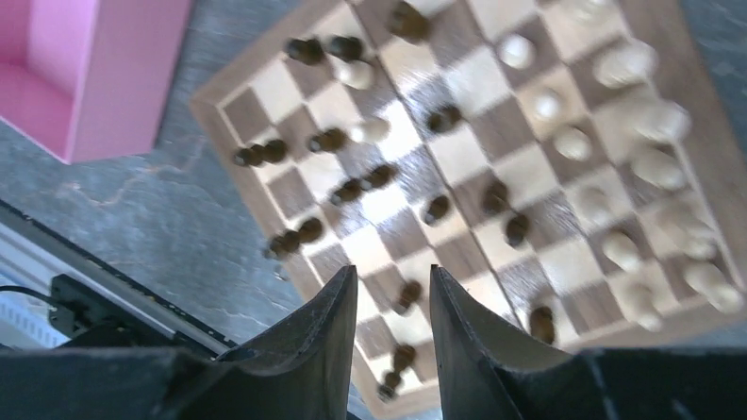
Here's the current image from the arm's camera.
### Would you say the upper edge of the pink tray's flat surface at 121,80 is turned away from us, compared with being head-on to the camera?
No

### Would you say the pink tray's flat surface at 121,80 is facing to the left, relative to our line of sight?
No

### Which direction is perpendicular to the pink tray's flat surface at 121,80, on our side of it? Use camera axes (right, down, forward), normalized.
(0.83, 0.53, -0.16)

